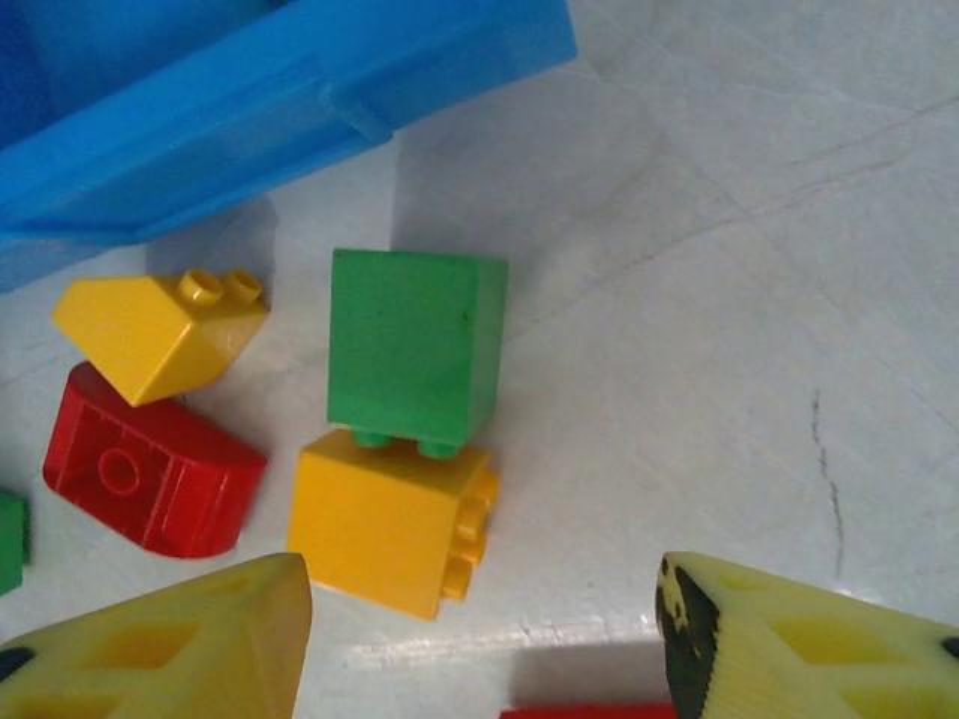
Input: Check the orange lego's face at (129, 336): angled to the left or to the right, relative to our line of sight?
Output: left
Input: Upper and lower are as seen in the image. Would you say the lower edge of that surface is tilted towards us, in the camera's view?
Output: no
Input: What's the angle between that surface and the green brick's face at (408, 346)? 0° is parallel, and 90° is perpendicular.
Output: 1°
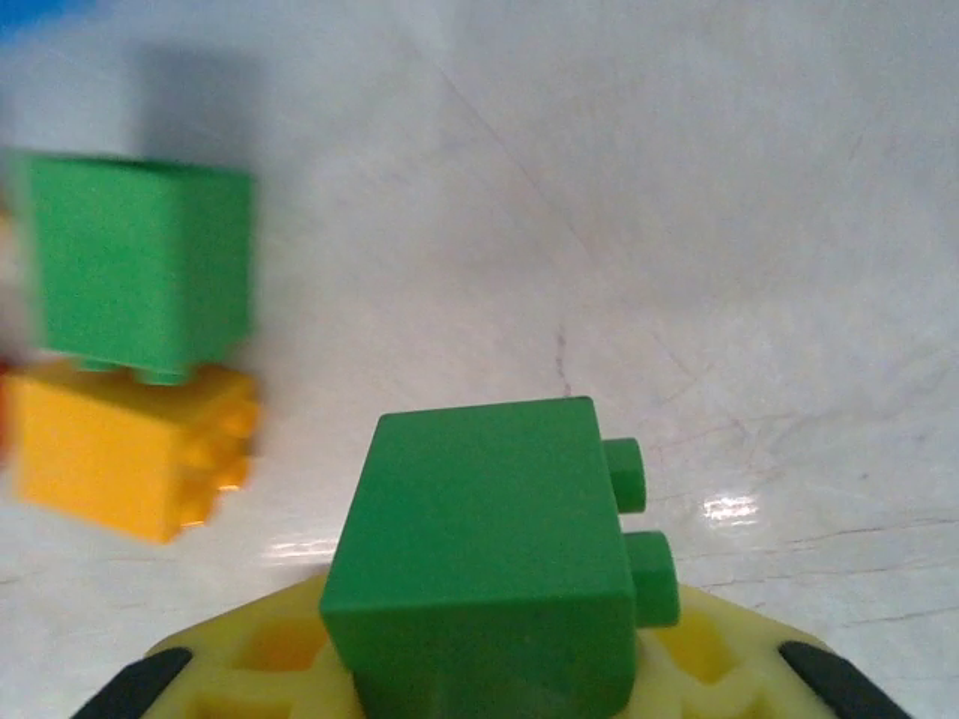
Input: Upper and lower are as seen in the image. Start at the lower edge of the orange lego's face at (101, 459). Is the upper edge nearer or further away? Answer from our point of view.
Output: nearer
